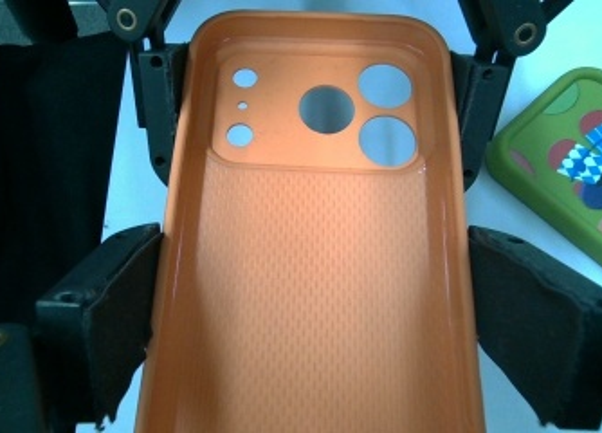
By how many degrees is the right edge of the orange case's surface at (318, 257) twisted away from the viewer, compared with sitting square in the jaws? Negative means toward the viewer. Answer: -2
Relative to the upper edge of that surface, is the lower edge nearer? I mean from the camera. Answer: Yes
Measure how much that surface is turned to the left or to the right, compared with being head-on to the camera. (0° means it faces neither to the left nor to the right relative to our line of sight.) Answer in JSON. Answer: {"direction": "right", "degrees": 5}
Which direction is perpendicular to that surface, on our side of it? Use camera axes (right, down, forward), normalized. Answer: [0.05, -0.32, -0.94]
